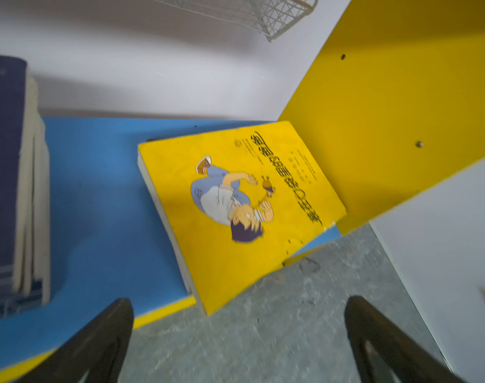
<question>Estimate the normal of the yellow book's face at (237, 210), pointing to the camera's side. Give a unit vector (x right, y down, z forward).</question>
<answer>x=0.42, y=-0.44, z=-0.79</answer>
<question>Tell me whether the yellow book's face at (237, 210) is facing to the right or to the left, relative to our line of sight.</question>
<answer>To the right.</answer>
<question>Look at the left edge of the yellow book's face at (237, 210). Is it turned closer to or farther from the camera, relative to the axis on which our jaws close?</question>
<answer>Closer to the camera.</answer>
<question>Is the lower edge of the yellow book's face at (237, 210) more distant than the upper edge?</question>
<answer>No.</answer>
